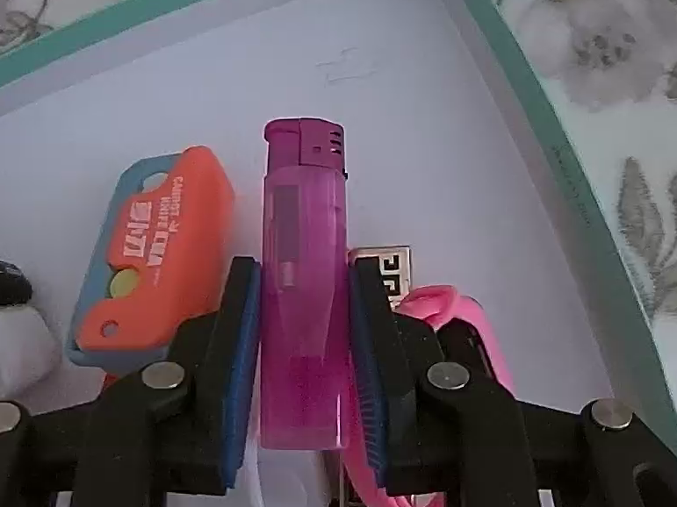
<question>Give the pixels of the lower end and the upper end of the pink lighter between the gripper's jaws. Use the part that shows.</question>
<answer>(308, 452) and (300, 117)</answer>
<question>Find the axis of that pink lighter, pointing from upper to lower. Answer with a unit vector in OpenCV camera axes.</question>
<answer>[0.05, 0.97, -0.23]</answer>
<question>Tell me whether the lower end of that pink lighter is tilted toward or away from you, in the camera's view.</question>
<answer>Toward</answer>
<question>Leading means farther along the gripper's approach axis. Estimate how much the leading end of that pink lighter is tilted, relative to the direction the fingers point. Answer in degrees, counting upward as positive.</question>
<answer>49</answer>
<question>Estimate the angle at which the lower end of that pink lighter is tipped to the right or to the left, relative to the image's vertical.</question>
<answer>1° right</answer>
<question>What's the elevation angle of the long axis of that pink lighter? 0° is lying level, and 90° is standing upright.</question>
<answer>1°</answer>
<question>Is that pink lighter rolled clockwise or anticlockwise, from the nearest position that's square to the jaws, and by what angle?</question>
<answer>2° anticlockwise</answer>
